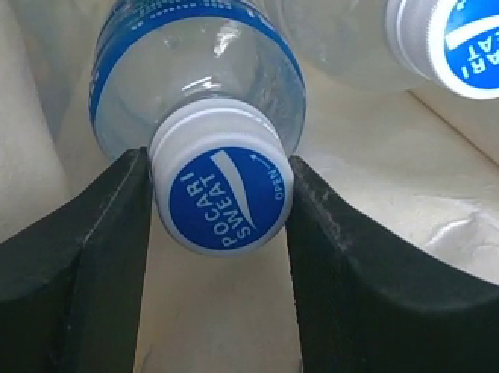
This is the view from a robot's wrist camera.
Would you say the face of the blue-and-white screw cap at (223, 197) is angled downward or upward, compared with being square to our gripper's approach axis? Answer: upward
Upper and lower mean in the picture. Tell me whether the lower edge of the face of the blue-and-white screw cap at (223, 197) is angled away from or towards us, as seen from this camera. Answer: away from us
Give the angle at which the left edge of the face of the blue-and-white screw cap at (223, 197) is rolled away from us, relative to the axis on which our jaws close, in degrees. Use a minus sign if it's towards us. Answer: -7
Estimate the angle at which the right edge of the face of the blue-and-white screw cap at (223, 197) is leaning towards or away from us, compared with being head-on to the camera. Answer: 7 degrees away from us
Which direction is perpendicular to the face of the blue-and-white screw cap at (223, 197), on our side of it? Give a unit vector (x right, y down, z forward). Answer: x=0.16, y=0.38, z=-0.91
